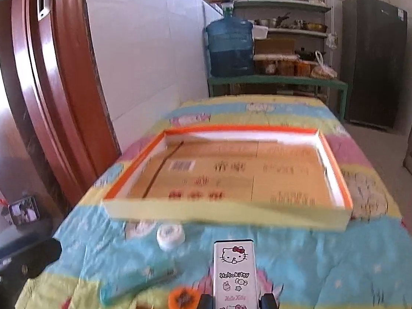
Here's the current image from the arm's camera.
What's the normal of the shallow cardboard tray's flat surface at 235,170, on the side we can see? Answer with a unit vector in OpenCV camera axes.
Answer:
(-0.13, -0.88, -0.46)
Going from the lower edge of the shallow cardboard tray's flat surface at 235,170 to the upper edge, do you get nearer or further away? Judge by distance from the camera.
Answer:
Further away.
